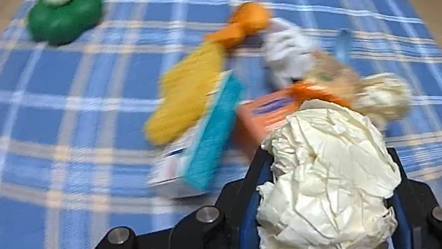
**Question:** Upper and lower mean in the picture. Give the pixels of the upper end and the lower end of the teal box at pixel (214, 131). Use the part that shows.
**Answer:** (235, 74) and (196, 189)

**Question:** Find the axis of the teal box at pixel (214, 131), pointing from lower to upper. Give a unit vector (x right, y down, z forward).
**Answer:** [0.29, -0.82, 0.50]

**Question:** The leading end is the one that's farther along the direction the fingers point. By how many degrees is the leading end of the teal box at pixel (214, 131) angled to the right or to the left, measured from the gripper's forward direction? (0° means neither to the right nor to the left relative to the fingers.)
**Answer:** Right by 5 degrees

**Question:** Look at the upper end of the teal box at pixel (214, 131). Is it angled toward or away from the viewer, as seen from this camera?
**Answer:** Away

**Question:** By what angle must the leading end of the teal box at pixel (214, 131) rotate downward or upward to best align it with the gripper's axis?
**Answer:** Turn it down by 31 degrees

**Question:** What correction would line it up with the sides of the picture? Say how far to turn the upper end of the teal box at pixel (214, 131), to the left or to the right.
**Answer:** Turn it left by 19 degrees

